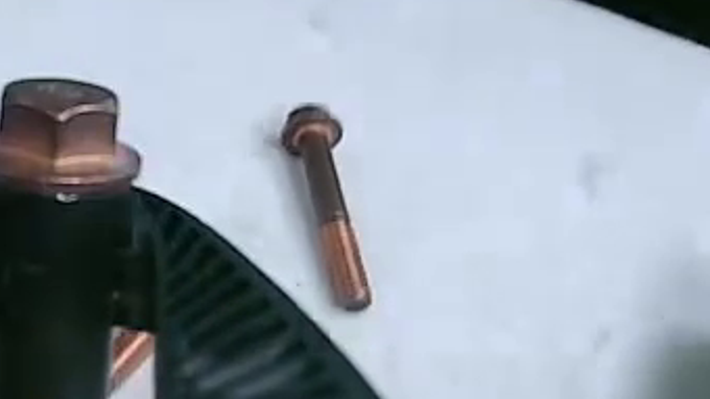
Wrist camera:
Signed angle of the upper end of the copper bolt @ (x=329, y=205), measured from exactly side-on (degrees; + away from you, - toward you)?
40
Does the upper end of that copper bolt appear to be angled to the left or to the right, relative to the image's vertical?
To the left
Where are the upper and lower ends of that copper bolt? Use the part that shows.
(x=303, y=106) and (x=357, y=310)
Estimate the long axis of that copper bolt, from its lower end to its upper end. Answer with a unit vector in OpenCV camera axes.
(-0.20, -0.75, 0.64)
